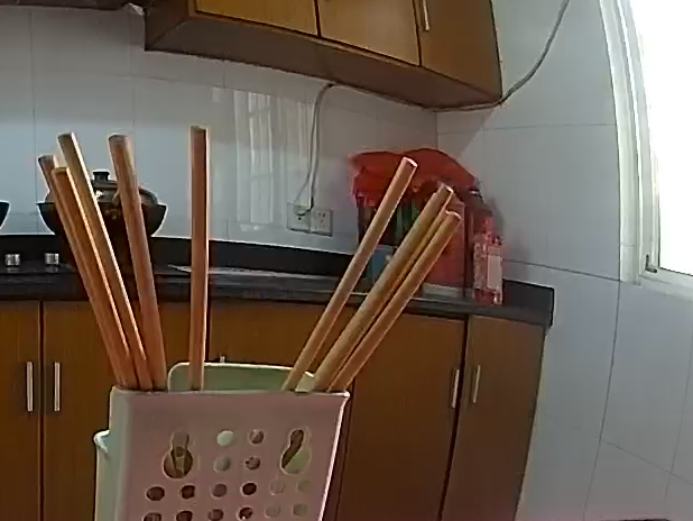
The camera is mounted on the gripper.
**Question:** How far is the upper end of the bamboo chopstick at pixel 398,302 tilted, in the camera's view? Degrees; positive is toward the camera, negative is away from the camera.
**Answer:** 6

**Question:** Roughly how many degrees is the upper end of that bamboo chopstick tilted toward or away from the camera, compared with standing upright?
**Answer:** toward by 5°

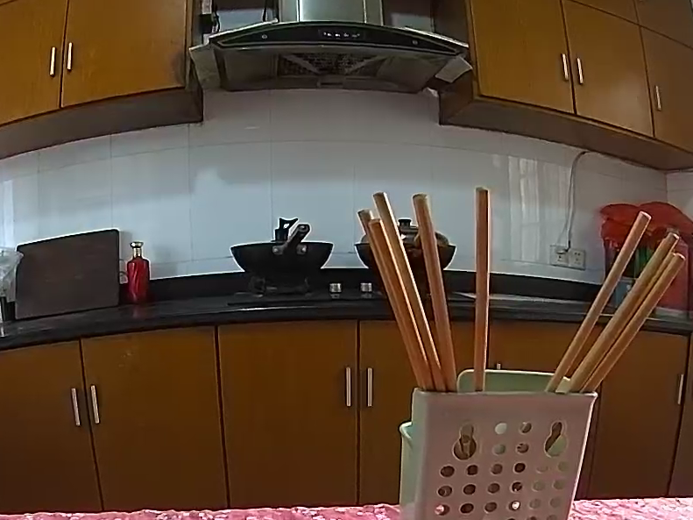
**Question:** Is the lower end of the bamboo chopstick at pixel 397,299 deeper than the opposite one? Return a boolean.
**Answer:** true

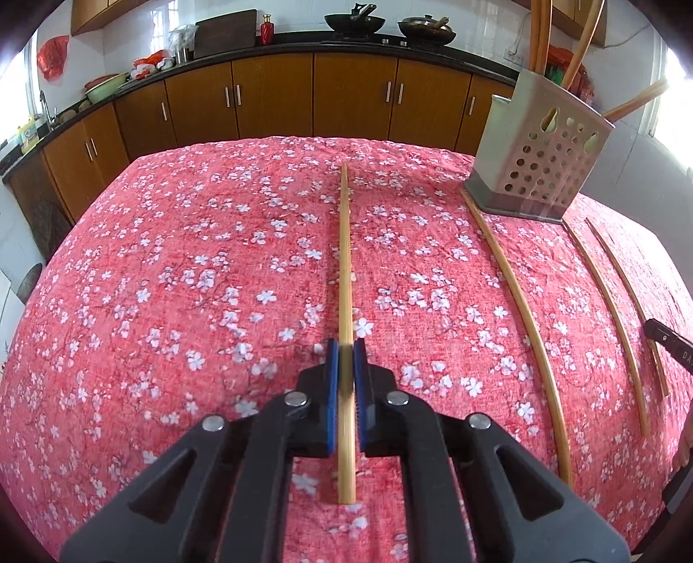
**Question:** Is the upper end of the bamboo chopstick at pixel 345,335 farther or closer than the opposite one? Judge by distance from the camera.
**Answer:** farther

